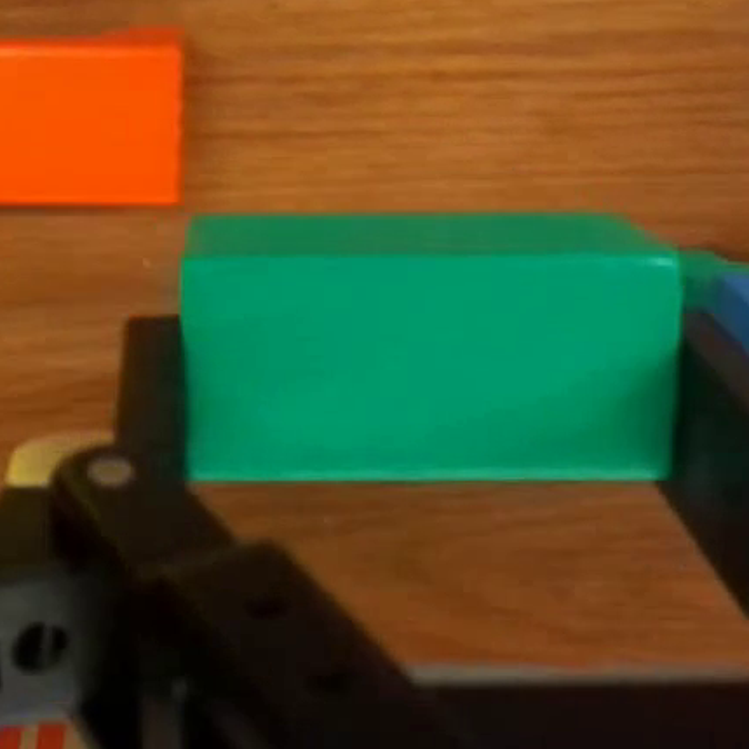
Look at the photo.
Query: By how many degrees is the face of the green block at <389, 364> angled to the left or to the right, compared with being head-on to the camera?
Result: 6° to the right
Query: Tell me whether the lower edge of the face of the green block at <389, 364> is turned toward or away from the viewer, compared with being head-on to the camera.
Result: Away from the viewer
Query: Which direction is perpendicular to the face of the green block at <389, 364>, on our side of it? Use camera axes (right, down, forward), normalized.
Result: x=0.09, y=0.39, z=-0.92
